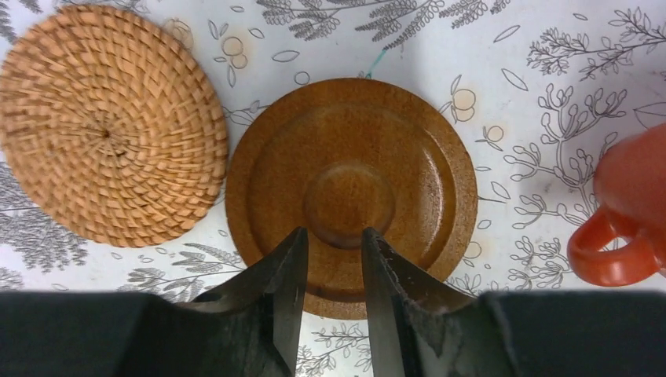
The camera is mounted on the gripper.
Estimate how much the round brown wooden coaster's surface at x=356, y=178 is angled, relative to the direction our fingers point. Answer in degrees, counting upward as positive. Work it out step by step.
Normal (right, down, forward): [-0.10, 0.26, -0.96]
Fingers: [0.01, -0.76, 0.65]
Result: 34
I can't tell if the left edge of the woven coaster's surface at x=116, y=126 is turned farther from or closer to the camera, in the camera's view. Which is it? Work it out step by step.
Normal (right, down, forward): [-0.08, 0.25, -0.97]
Result: farther from the camera
